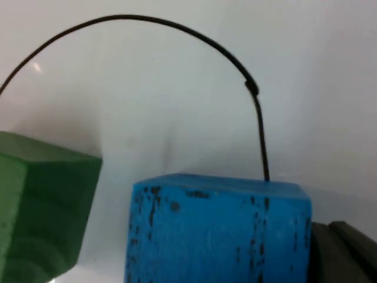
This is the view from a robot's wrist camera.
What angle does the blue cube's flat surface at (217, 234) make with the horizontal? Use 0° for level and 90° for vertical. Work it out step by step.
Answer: Normal (right, down, forward): [-0.19, -0.12, -0.97]
Up: [-0.21, -0.07, -0.98]
Result: 3 degrees
